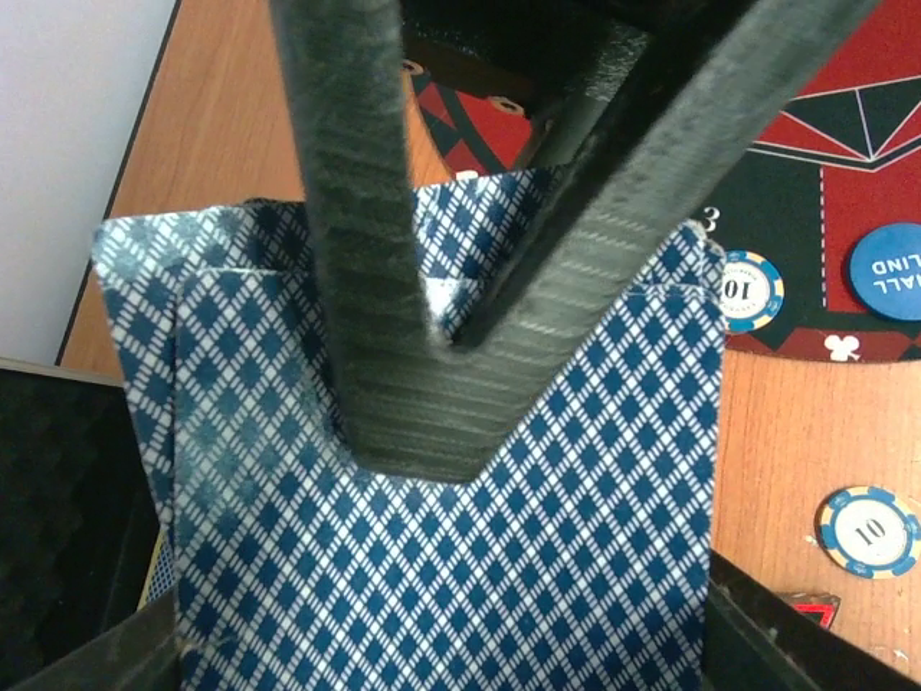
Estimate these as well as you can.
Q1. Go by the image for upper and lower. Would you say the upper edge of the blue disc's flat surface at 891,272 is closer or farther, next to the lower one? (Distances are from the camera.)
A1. farther

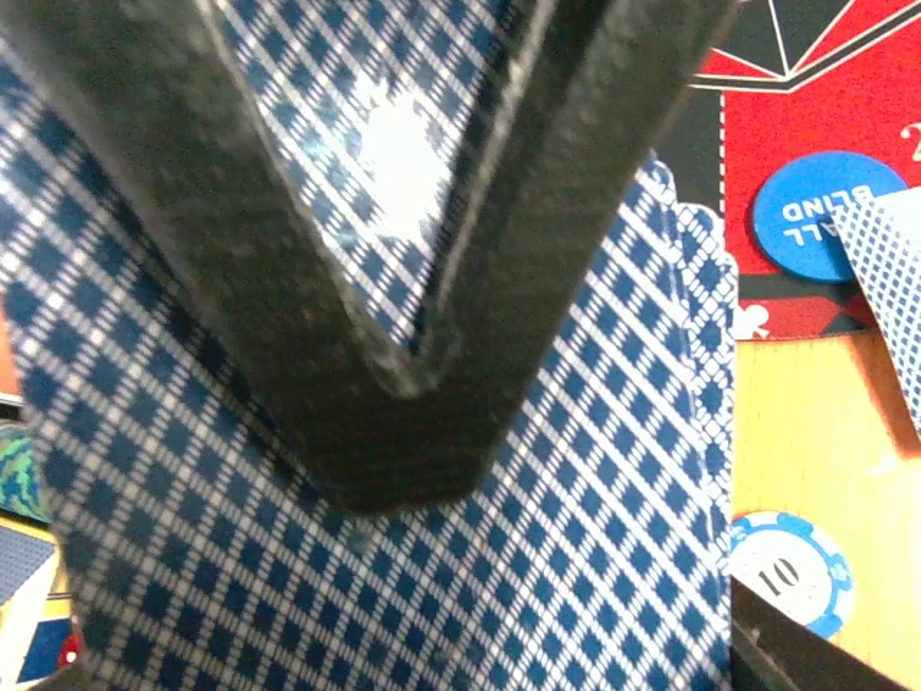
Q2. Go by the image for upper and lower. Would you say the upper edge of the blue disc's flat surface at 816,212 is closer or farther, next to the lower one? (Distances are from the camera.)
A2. farther

